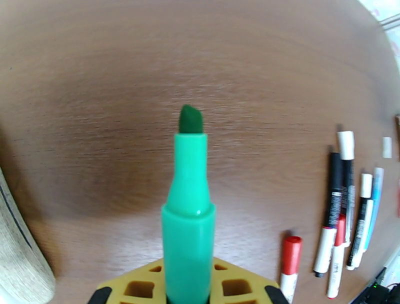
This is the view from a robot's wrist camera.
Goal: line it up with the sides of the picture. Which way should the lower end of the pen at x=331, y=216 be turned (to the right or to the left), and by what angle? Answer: turn it 8° to the right
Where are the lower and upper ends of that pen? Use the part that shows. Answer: x=318, y=277 and x=336, y=152
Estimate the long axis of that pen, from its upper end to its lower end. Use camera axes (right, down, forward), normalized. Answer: (-0.02, 1.00, -0.04)
